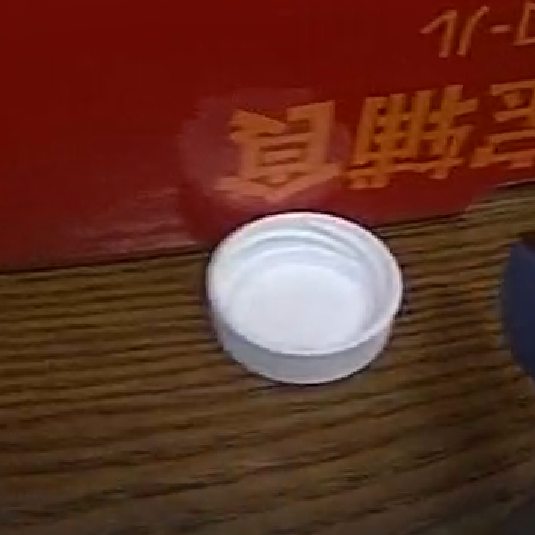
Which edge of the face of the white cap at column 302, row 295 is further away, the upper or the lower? Upper.
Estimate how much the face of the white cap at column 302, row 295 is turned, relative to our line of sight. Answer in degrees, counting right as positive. 7
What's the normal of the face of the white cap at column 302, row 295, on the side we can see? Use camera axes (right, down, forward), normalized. [0.08, -0.62, -0.78]
